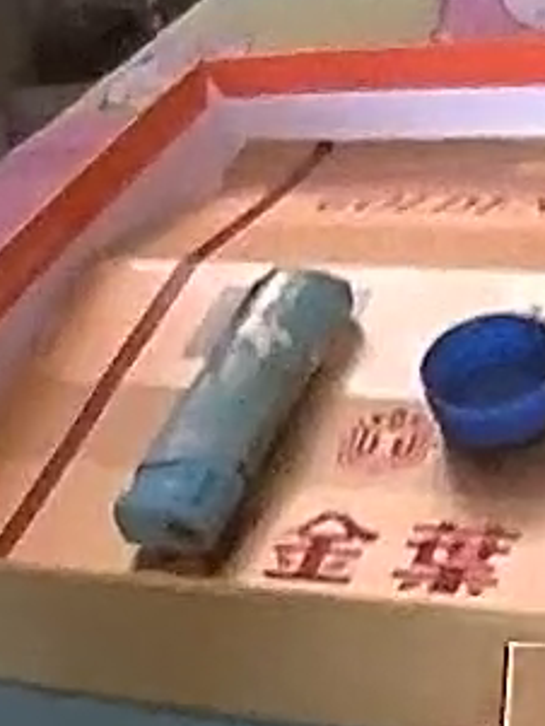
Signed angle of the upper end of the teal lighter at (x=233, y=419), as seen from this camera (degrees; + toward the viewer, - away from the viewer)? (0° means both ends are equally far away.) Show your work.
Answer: Ends: upper (x=327, y=267); lower (x=142, y=573)
Axis, lower to upper (right, down, forward): x=0.40, y=-0.64, z=0.65
Result: -39
